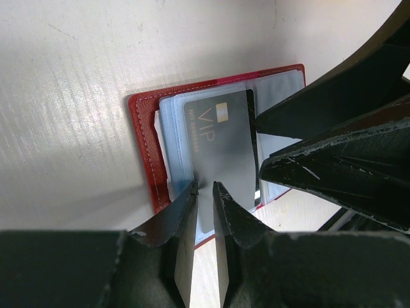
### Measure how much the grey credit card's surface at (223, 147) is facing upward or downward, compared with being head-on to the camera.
Down by 7 deg

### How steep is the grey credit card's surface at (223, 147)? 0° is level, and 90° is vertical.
1 deg

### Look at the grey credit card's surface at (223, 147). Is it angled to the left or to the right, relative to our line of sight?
Right

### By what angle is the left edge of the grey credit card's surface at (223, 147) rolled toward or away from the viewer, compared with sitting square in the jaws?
Toward by 38 deg

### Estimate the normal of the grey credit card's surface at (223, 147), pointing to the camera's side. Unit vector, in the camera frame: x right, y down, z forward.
[0.60, 0.11, -0.79]

